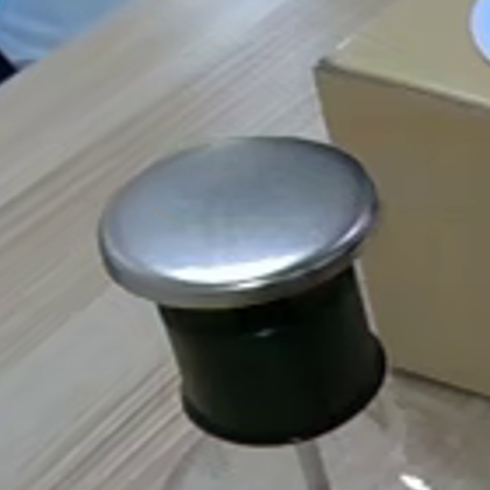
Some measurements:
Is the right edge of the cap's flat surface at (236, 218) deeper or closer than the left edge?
Closer.

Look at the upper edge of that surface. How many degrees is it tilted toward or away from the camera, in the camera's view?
Away from the camera by 56°.

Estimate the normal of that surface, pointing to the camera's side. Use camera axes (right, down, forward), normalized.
[-0.23, -0.80, -0.56]

